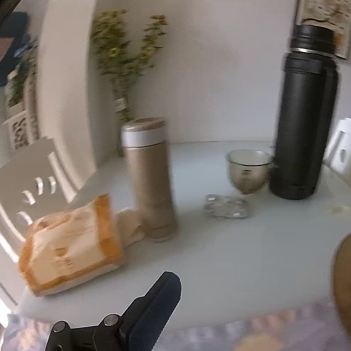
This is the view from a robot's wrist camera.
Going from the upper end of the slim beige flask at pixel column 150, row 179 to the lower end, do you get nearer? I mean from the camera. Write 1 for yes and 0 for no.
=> 0
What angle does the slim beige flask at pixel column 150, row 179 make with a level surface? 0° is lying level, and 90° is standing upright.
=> 89°
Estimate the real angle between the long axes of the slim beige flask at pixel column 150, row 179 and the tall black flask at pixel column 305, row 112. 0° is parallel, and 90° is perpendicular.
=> 2°
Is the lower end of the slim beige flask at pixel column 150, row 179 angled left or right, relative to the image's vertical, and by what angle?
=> 8° right
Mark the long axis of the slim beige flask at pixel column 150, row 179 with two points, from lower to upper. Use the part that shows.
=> column 162, row 240 and column 144, row 118
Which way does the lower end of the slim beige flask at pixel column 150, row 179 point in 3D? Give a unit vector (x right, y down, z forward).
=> [0.10, 0.91, 0.40]
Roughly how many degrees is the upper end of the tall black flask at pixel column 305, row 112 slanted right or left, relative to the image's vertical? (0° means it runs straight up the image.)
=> 7° right
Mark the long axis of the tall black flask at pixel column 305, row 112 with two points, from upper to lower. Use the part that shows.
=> column 314, row 25 and column 293, row 199
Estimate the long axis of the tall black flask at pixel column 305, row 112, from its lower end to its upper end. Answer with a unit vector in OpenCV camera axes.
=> [-0.13, -0.92, -0.38]
